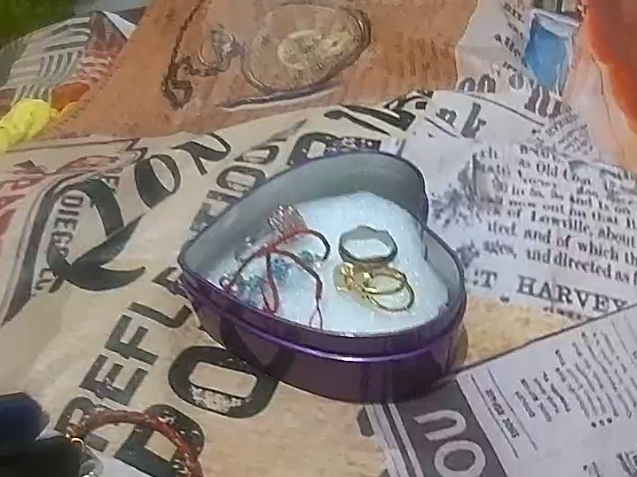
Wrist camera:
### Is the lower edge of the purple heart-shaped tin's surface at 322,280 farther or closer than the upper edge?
closer

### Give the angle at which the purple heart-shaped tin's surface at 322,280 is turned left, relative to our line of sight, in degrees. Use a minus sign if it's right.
3

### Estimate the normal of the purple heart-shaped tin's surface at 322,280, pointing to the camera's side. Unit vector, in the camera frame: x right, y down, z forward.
x=-0.04, y=-0.77, z=-0.64

